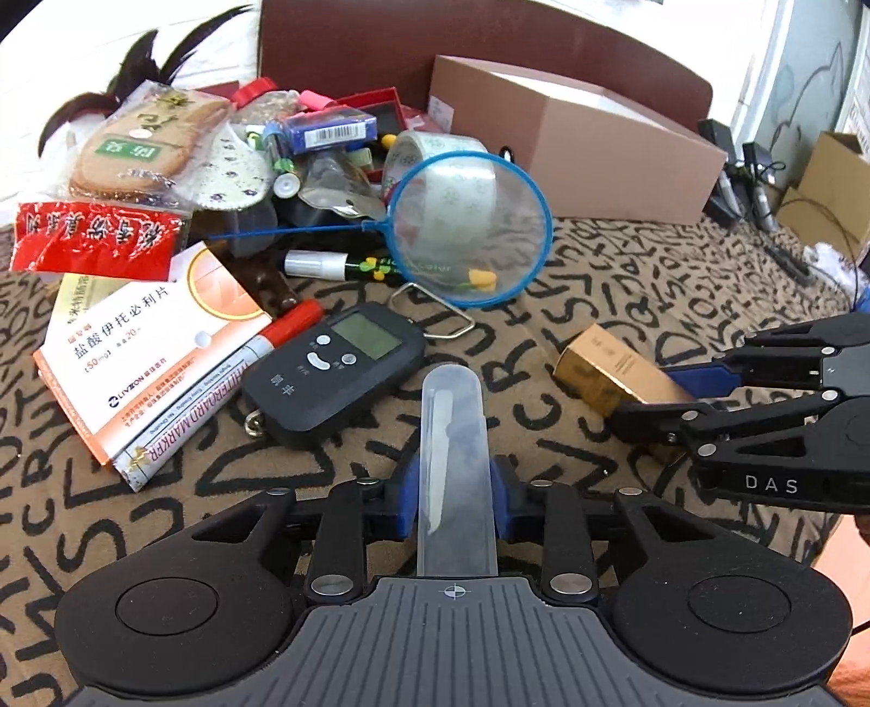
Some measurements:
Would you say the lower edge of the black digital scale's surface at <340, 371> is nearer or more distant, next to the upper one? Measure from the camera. nearer
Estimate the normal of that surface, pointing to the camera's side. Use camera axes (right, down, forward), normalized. x=0.22, y=-0.68, z=-0.70
